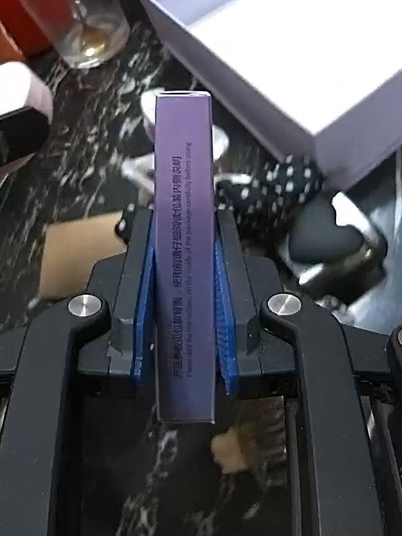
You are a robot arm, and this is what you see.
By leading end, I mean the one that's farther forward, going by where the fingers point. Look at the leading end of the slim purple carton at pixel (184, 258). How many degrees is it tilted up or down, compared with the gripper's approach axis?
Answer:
56 deg up
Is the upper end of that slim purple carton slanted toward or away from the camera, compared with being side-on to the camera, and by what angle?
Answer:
1 deg toward the camera
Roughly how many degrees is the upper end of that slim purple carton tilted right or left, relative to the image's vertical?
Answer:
0 deg
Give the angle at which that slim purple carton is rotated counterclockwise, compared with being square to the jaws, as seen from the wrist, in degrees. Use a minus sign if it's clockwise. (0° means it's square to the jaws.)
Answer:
0
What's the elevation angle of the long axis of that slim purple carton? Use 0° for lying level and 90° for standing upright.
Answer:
24 deg
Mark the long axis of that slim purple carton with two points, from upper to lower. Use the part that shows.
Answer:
(185, 91) and (184, 422)
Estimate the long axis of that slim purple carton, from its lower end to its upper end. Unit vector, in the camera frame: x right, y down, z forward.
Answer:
x=0.00, y=-1.00, z=-0.05
